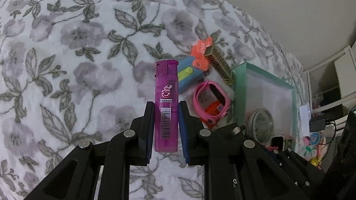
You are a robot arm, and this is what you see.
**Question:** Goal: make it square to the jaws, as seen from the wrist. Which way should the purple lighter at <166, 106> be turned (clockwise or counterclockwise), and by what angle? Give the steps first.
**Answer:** Ends: upper <166, 59>; lower <165, 152>
Axis, lower to upper (right, down, forward): [-0.01, -1.00, 0.07]
Fingers: [-0.10, -0.47, 0.88]
Result: 0 deg

